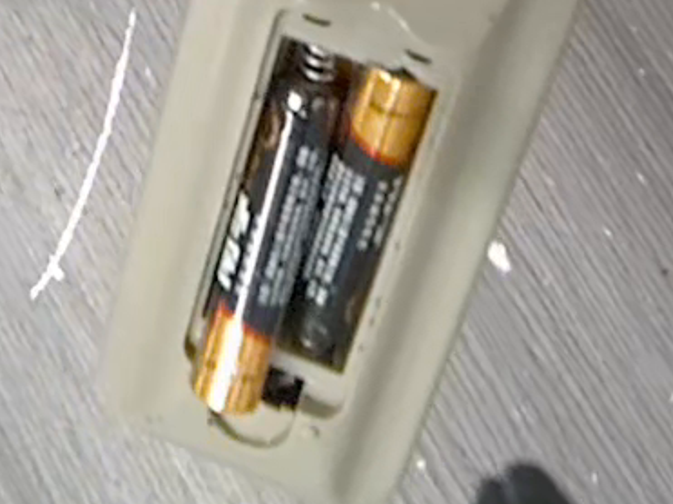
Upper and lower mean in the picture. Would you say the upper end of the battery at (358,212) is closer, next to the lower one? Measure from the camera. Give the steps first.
Ends: upper (400,70); lower (313,362)
Axis, lower to upper (right, down, forward): [0.26, -0.76, -0.59]
Result: Yes

